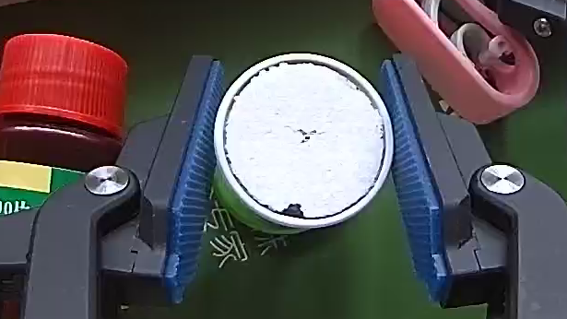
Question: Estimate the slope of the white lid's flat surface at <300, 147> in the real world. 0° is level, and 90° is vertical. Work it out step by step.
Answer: Normal (right, down, forward): x=0.23, y=-0.16, z=-0.96
Up: x=0.22, y=-0.19, z=-0.96
Result: 2 deg

